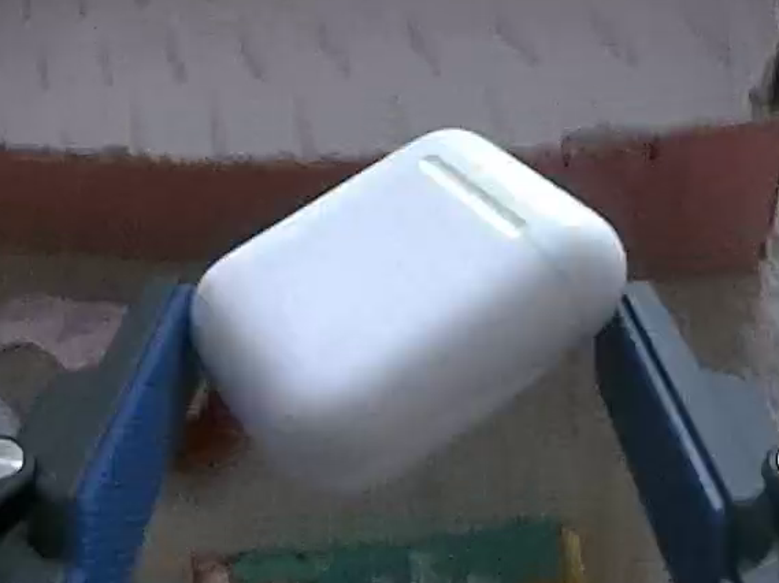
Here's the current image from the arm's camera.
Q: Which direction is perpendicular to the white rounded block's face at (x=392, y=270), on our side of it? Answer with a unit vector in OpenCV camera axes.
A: x=-0.19, y=-0.62, z=-0.76
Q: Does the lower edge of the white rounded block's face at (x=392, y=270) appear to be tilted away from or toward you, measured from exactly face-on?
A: toward
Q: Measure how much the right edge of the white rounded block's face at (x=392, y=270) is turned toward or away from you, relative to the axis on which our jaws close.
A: 11° toward
